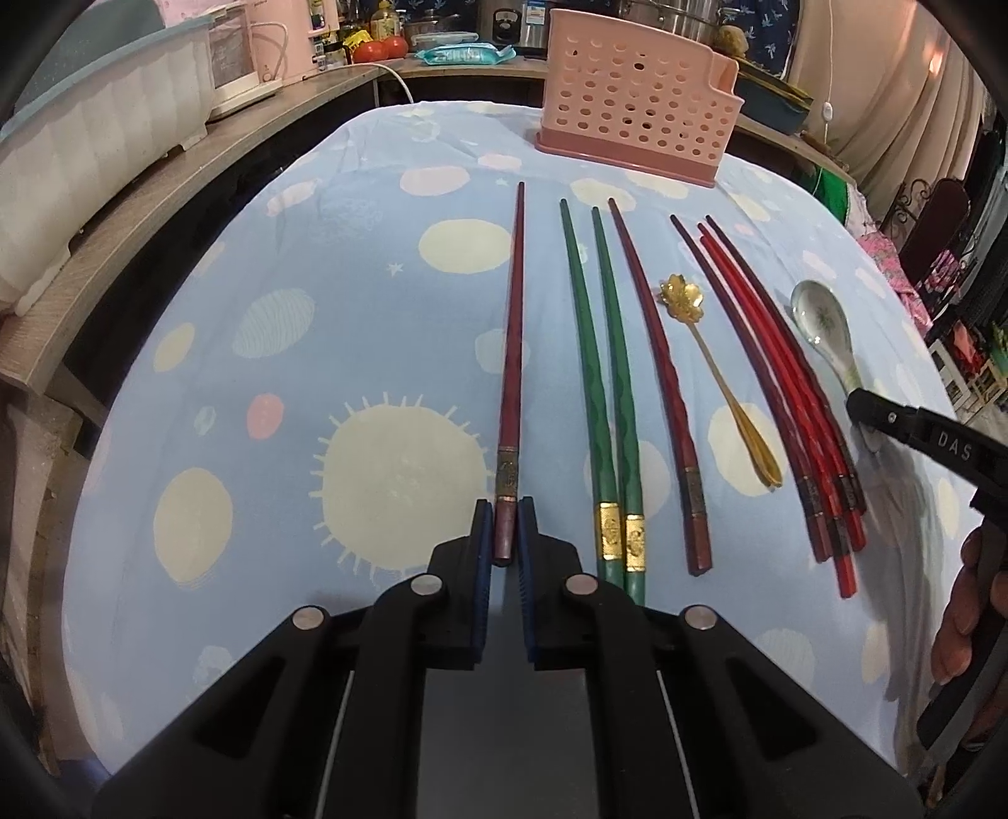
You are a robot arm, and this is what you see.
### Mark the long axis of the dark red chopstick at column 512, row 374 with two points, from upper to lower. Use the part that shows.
column 520, row 182 and column 503, row 566

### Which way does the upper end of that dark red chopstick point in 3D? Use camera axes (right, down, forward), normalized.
[0.05, -0.85, 0.52]

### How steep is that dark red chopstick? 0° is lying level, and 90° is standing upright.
0 degrees

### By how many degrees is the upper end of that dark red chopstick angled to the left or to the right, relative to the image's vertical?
to the right by 3 degrees

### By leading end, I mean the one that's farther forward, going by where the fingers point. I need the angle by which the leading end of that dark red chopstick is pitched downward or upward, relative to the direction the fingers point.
upward by 43 degrees

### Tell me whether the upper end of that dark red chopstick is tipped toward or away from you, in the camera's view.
away from me

